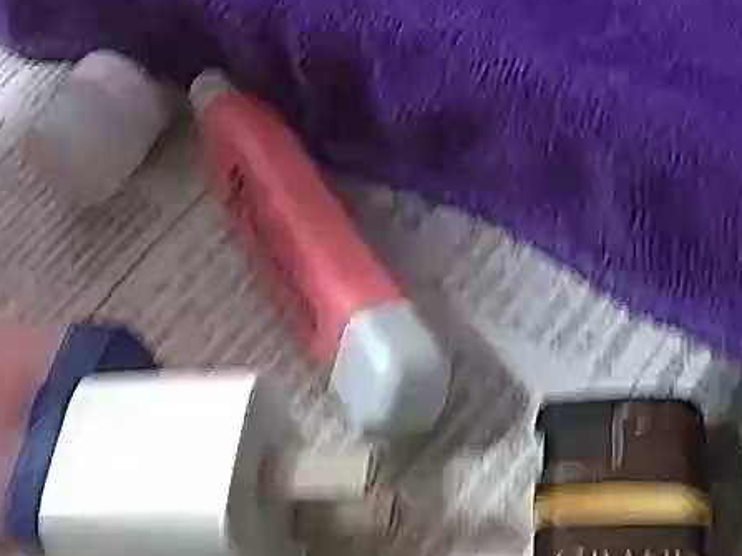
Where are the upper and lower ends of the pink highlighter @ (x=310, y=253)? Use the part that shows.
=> (x=202, y=73) and (x=424, y=430)
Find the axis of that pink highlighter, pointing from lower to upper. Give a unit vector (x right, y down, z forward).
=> (-0.43, -0.63, 0.65)
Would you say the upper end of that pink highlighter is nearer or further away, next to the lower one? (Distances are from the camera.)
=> Further away.
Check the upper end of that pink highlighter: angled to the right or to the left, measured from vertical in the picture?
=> Left.
